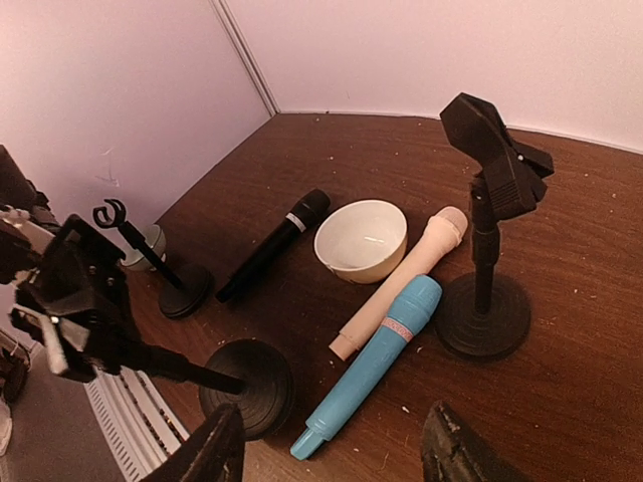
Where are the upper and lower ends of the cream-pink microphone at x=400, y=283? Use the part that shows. x=461, y=211 and x=335, y=353
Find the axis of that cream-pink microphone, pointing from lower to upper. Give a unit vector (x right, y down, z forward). [0.70, -0.69, 0.21]
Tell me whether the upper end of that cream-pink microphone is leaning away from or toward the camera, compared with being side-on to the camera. Away.
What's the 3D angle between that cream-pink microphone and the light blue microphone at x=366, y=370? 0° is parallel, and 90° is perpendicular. 5 degrees.
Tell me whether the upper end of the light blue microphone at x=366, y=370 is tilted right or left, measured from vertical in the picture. Right.
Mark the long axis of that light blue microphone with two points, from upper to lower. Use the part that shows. x=432, y=279 and x=294, y=456
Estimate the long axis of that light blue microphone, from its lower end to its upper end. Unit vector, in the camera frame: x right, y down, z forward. [0.63, -0.74, 0.24]
